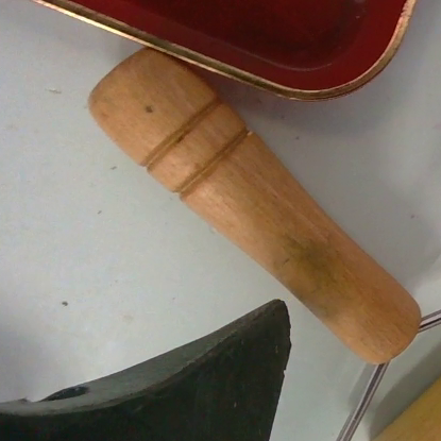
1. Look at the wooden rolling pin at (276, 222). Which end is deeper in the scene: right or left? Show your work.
Ends: right (408, 345); left (113, 69)
Axis, left to right (right, down, forward): (0.72, 0.68, 0.12)
Result: Right.
